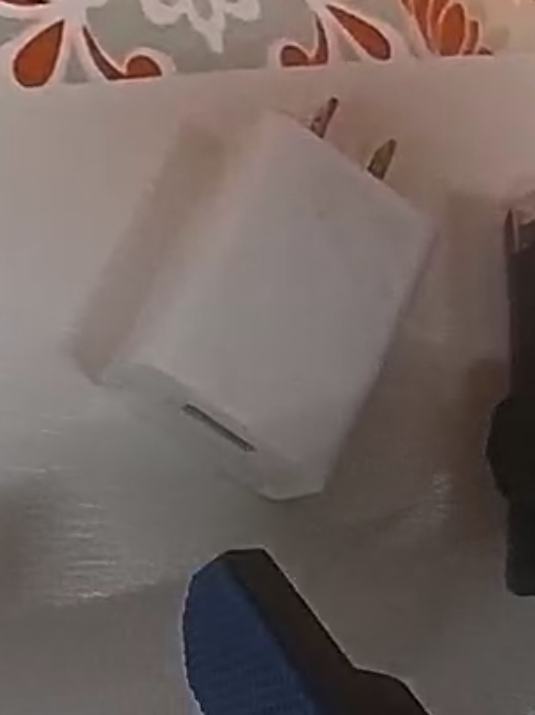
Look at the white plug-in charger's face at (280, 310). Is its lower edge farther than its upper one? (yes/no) No
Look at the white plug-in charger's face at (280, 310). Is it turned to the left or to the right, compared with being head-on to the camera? Right
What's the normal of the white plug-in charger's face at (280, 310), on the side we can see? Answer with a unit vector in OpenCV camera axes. (0.43, -0.17, -0.89)
